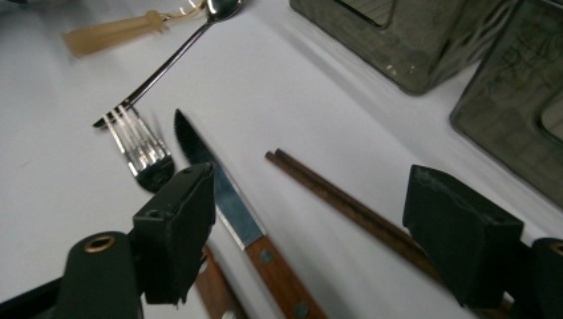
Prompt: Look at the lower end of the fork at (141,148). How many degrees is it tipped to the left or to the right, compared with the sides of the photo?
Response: right by 32 degrees

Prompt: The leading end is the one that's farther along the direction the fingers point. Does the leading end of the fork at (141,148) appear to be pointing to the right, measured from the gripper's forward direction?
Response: nope

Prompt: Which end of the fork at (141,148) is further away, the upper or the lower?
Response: upper

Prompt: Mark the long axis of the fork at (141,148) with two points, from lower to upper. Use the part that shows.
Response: (165,186) and (115,107)

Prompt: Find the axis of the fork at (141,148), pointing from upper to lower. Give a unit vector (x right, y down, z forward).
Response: (0.62, 0.61, -0.50)

